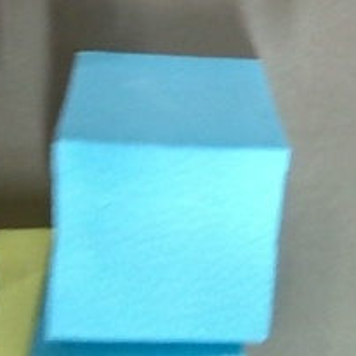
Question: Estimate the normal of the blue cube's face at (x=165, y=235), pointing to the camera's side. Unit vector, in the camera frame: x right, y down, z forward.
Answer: (0.04, 0.49, -0.87)

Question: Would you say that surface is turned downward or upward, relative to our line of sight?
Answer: Down

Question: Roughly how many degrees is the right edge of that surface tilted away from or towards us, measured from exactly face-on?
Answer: 2 degrees away

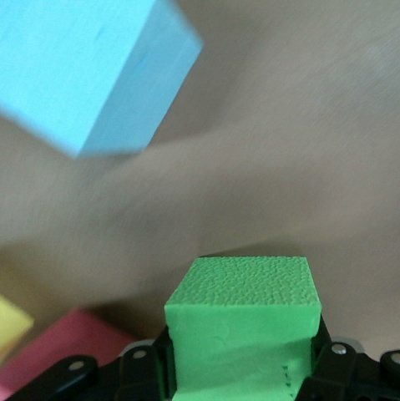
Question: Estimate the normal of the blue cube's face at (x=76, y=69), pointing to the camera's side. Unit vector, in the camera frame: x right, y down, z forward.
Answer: (-0.19, 0.20, -0.96)

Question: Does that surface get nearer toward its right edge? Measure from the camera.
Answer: Yes

